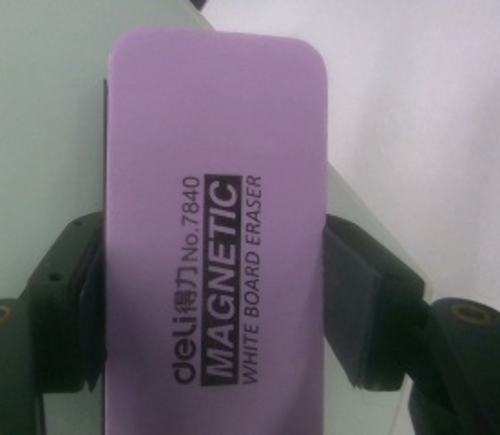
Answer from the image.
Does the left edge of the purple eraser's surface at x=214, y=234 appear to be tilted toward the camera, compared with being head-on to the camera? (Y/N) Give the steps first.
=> Normal (right, down, forward): (0.28, -0.05, -0.96)
Result: Y
